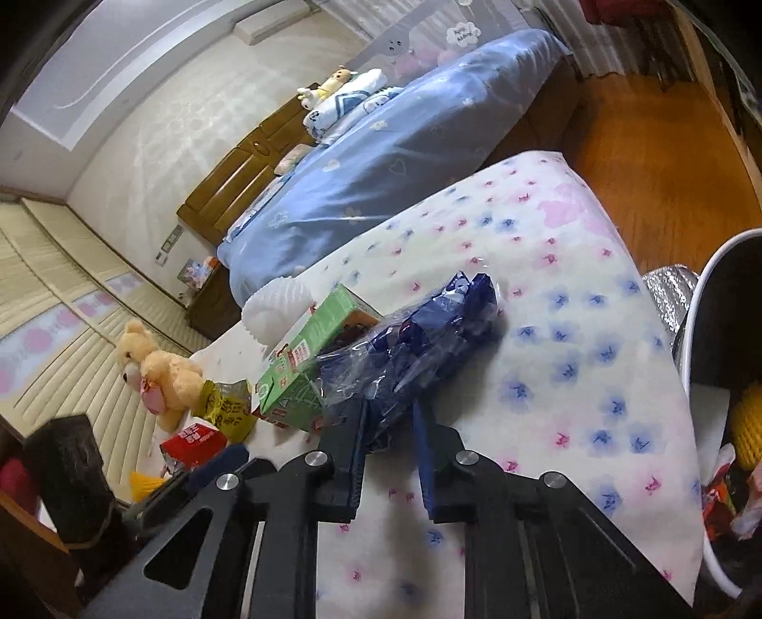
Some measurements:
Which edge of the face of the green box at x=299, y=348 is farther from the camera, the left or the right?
The left edge

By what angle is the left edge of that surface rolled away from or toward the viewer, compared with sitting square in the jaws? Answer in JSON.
{"direction": "away", "degrees": 39}

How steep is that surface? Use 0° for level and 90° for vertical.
3°

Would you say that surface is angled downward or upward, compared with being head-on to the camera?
Up

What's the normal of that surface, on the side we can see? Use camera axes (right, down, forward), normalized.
x=-0.64, y=-0.51, z=-0.58

